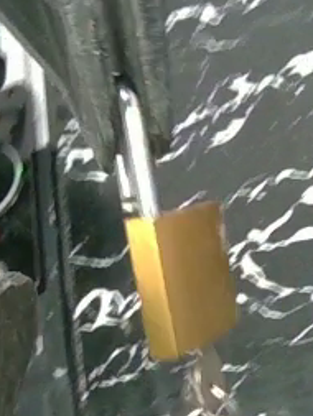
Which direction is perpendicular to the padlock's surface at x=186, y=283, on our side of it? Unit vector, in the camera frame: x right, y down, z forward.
(0.59, -0.19, -0.78)

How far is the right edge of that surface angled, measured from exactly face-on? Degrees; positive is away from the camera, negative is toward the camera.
39

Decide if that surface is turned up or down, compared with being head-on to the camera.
up

